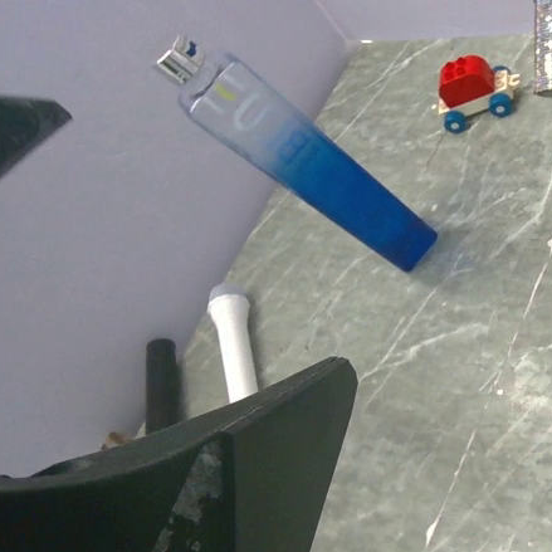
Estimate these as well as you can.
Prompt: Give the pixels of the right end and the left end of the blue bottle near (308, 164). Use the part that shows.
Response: (423, 256) and (166, 50)

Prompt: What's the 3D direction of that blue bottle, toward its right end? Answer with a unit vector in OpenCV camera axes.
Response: x=0.73, y=0.44, z=0.53

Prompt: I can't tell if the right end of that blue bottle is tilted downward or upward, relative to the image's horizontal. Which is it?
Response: downward

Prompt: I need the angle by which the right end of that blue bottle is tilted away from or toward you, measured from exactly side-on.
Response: away from me by 30°

